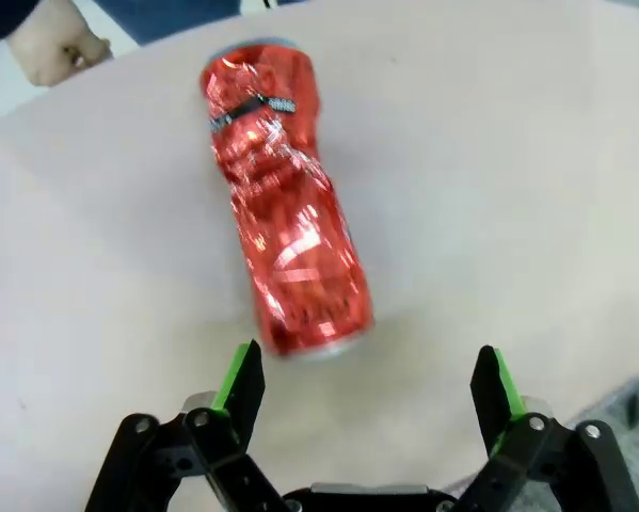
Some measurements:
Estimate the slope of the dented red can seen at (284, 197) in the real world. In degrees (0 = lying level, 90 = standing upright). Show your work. Ends: upper (246, 44); lower (326, 349)
Axis, lower to upper (right, down, forward): [-0.26, -0.96, 0.00]
Up: [0.08, 0.07, -0.99]
Result: 5°
